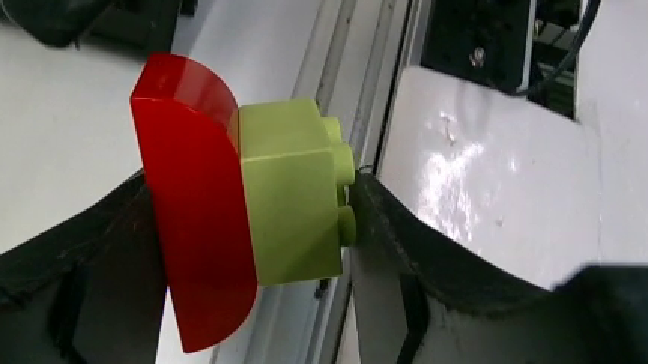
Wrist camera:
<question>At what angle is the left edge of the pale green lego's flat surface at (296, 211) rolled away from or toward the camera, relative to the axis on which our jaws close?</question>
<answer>Toward by 4 deg.</answer>
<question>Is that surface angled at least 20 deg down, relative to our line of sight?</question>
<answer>Yes.</answer>
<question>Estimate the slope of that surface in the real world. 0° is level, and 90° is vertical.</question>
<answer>48 deg.</answer>
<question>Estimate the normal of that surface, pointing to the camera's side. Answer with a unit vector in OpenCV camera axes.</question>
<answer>[0.11, 0.51, -0.85]</answer>
